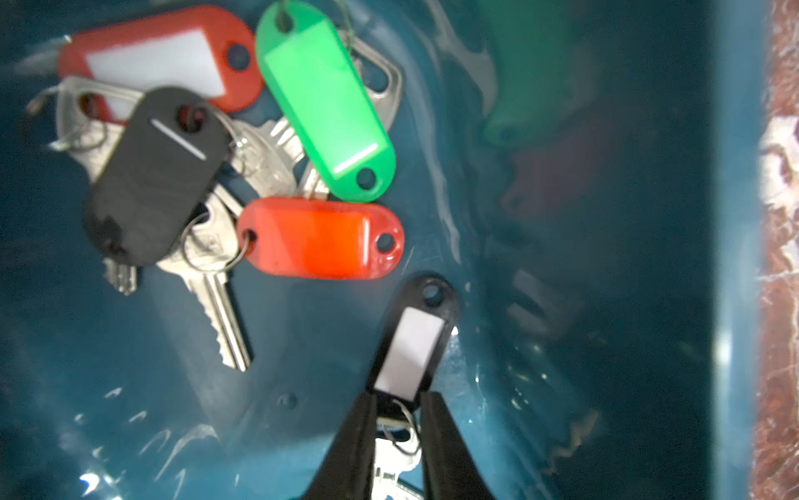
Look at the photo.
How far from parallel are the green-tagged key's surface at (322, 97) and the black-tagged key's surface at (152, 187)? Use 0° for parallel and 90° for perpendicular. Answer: 3 deg.
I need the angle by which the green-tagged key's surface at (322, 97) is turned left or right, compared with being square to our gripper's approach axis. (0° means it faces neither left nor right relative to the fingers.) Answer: 10 deg right.
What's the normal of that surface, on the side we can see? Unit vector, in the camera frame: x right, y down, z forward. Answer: (0.17, 0.29, -0.94)
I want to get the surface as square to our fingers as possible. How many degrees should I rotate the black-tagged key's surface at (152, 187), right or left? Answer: Turn it 7 deg left.
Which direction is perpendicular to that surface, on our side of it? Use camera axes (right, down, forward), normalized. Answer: (0.13, 0.27, -0.95)
